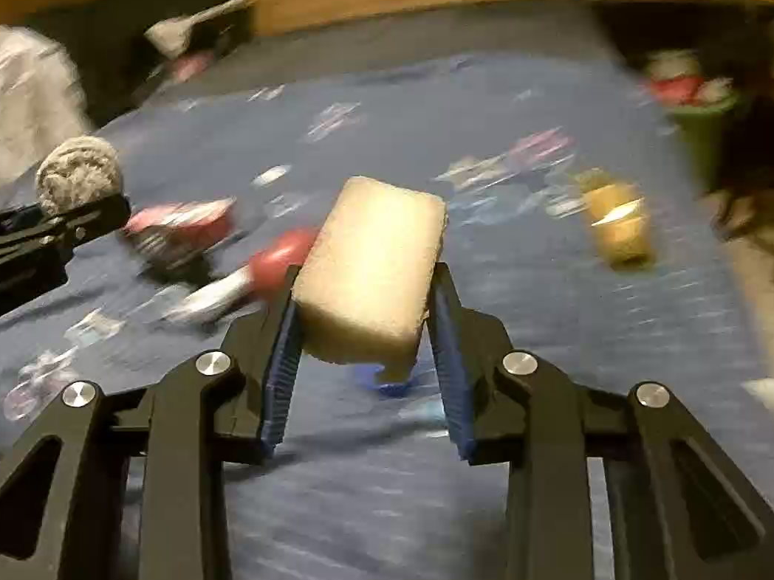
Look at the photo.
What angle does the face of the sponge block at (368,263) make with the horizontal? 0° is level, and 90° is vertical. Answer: 26 degrees
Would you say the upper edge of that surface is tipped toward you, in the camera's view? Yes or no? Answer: no
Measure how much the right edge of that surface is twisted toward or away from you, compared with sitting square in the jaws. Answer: away from me by 3 degrees
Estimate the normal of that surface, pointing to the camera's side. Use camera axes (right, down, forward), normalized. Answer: x=0.09, y=-0.48, z=-0.87
